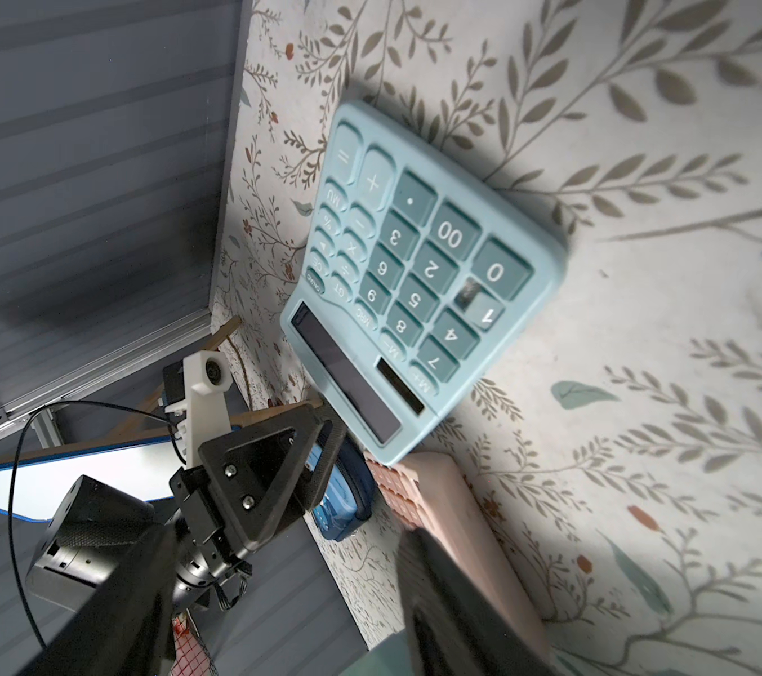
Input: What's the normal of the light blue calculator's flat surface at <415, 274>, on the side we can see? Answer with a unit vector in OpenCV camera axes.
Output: (-0.69, 0.39, -0.61)
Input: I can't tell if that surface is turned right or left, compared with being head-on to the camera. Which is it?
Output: Left
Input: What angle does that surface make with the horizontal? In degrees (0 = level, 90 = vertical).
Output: 7 deg
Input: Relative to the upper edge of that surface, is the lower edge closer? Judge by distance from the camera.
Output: Nope
